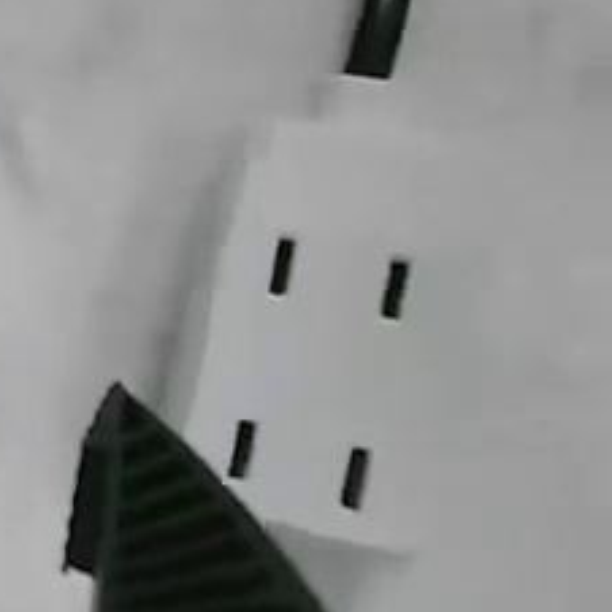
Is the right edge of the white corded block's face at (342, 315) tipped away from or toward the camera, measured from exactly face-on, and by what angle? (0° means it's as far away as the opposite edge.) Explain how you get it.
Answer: Normal (right, down, forward): x=0.24, y=0.06, z=-0.97
Result: 15 degrees away from the camera.
